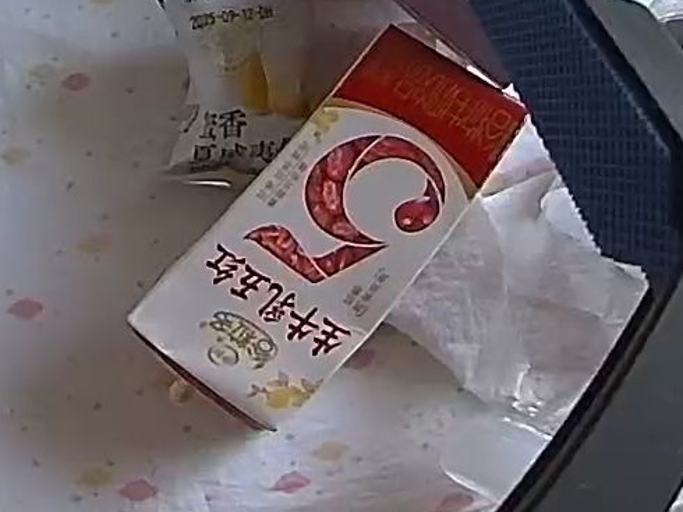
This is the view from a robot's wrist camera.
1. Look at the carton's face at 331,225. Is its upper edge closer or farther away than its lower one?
farther away
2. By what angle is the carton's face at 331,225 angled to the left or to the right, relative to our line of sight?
6° to the right
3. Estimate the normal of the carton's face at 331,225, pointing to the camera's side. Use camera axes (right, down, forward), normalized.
x=0.11, y=-0.11, z=-0.99
